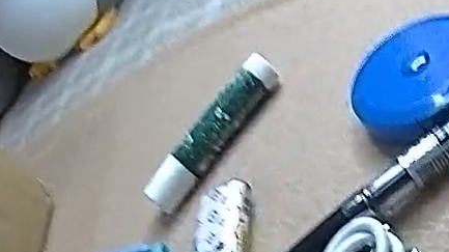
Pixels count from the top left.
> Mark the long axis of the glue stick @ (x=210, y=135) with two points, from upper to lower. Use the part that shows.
(x=270, y=63) and (x=155, y=212)
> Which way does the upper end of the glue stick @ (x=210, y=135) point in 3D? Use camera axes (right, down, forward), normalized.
x=0.64, y=-0.77, z=0.08
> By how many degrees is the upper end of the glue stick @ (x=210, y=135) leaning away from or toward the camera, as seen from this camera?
Away by 3°
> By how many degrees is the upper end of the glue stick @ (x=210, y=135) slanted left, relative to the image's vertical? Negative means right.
-38
